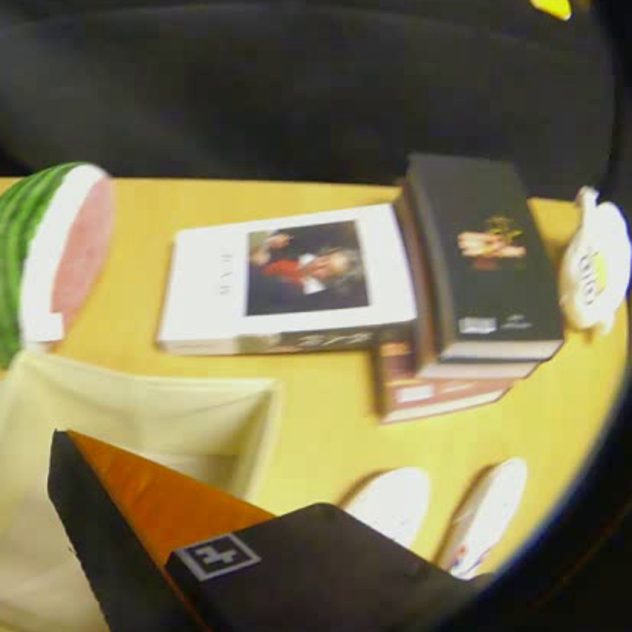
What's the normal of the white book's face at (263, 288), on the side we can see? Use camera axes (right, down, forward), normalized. x=-0.03, y=-0.58, z=-0.82
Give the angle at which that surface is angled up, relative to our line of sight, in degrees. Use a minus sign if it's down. 39
